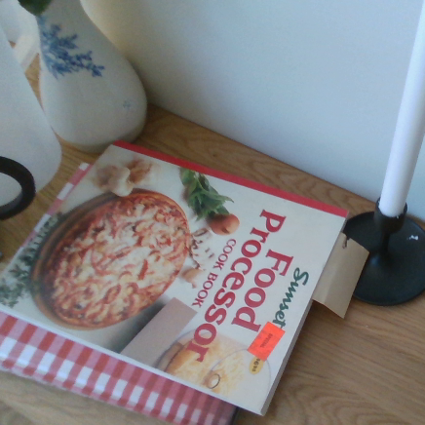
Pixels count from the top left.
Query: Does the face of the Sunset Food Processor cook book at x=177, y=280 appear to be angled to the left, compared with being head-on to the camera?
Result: yes
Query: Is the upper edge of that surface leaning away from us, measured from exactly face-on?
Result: yes
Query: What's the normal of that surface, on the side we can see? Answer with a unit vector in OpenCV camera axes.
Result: [-0.16, -0.53, -0.83]
